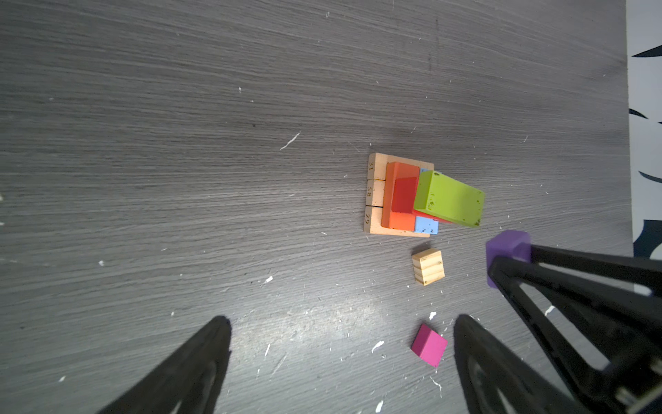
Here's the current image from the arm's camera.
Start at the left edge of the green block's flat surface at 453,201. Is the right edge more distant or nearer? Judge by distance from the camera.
More distant.
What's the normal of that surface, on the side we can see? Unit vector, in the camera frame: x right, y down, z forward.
(0.34, 0.02, -0.94)
